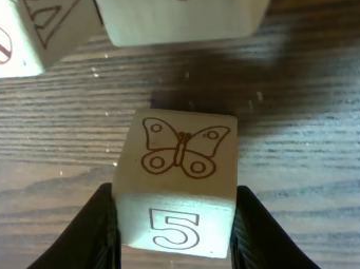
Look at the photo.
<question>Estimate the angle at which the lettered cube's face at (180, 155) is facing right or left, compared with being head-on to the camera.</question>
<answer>1° left.</answer>
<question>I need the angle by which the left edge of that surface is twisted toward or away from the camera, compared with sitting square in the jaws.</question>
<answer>0°.</answer>
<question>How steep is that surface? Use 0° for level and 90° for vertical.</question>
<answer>85°.</answer>
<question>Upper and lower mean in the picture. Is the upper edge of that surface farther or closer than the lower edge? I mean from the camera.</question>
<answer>Farther.</answer>
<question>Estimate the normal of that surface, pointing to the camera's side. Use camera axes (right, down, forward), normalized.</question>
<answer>x=-0.01, y=-0.68, z=-0.73</answer>
